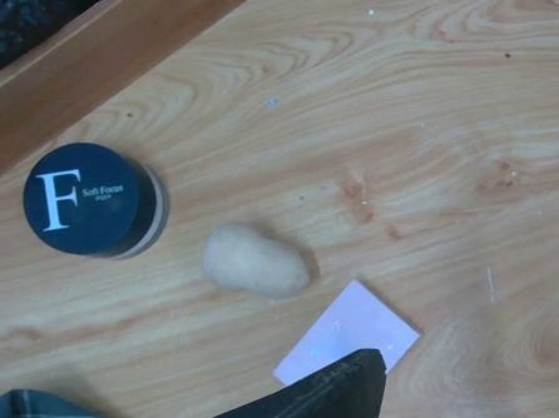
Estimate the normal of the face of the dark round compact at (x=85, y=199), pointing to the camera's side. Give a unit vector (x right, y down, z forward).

x=-0.39, y=-0.22, z=-0.89

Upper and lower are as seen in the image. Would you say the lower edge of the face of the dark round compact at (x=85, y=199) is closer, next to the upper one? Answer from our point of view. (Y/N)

Y

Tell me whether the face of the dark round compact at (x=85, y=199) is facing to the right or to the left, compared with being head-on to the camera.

to the left

